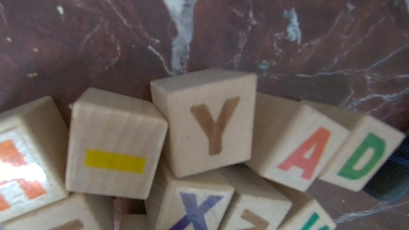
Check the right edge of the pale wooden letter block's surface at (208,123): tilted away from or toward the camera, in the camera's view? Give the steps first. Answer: Normal (right, down, forward): [0.43, 0.26, -0.87]
Result: away from the camera
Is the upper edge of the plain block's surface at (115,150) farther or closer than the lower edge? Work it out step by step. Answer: Normal (right, down, forward): [0.43, 0.23, -0.87]
Result: closer
